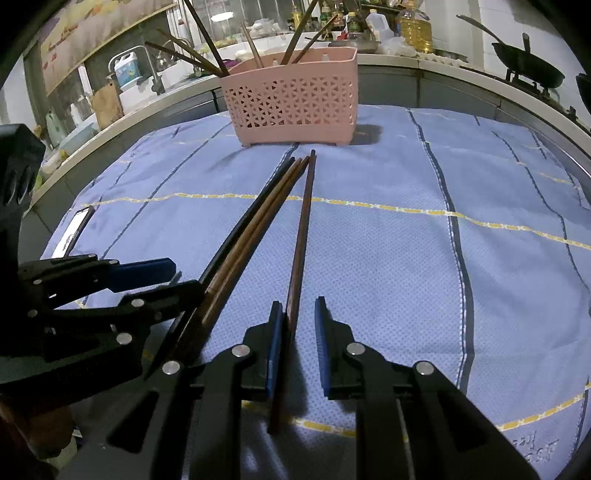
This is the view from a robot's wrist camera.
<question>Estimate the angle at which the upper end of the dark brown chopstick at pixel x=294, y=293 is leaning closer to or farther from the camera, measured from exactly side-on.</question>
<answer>Farther by 40 degrees</answer>
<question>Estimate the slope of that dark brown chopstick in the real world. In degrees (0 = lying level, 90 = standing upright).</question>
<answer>0 degrees</answer>
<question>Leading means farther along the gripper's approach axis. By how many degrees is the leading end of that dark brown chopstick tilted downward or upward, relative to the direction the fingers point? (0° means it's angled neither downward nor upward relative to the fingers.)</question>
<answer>Up by 39 degrees</answer>
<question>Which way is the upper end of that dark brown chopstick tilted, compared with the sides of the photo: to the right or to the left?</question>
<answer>Right</answer>
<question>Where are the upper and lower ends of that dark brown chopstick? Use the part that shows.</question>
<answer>x=314, y=150 and x=273, y=434</answer>
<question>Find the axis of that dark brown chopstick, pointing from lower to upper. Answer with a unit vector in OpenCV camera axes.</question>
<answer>x=0.13, y=-0.77, z=0.62</answer>
